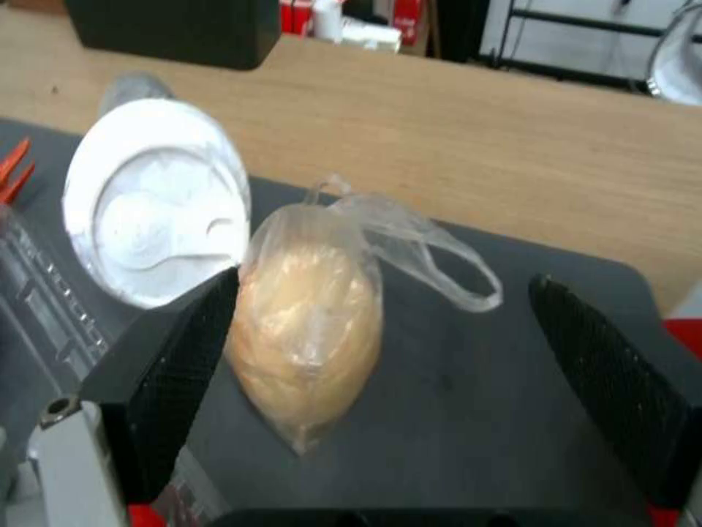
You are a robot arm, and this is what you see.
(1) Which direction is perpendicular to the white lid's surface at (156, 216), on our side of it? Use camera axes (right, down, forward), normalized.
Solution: (0.47, 0.45, -0.76)
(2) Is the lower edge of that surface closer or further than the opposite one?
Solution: Further
